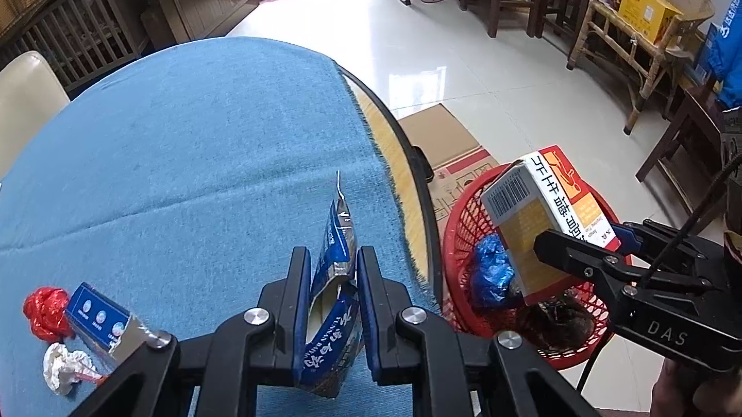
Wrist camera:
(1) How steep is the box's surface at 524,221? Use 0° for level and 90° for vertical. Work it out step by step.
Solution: Normal (right, down, forward): [-0.85, 0.21, -0.48]
Up: [-0.04, -0.53, -0.85]
Result: 71 degrees
